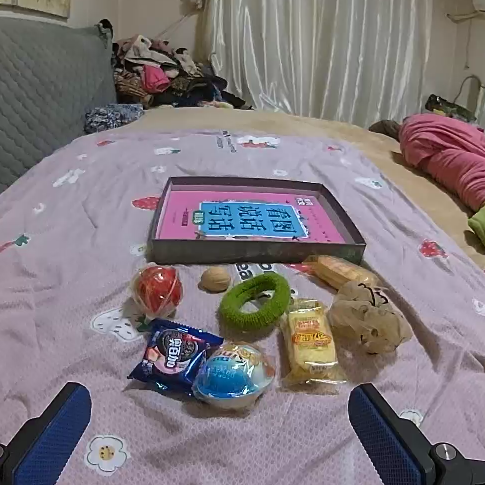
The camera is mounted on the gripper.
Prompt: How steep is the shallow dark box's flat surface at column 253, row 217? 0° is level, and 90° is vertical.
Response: 2°.

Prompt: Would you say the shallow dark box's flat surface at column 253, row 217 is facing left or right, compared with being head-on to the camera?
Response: Right.

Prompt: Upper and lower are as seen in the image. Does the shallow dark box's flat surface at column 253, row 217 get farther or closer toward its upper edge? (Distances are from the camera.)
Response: Farther.

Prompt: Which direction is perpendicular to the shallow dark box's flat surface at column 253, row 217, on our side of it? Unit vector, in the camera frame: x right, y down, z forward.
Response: x=0.07, y=-0.83, z=-0.55

